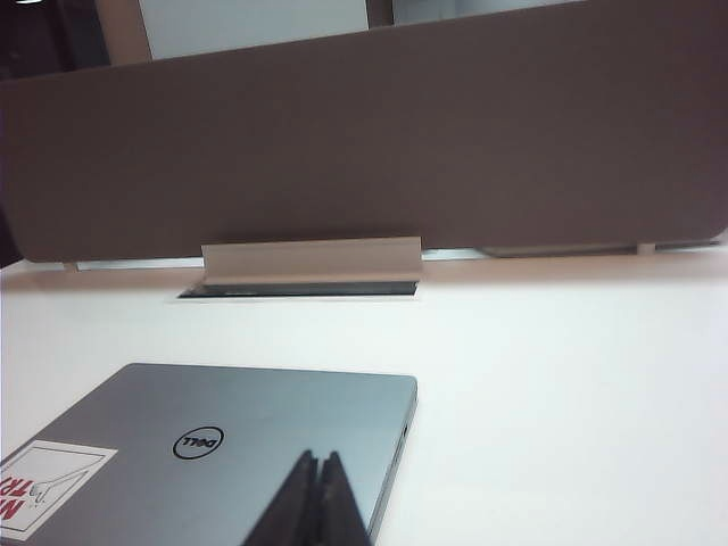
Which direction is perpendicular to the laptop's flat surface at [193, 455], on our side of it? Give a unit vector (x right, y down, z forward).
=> [-0.11, -0.93, -0.35]
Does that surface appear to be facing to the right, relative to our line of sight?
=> no
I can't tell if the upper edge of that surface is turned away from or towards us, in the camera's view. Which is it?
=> away
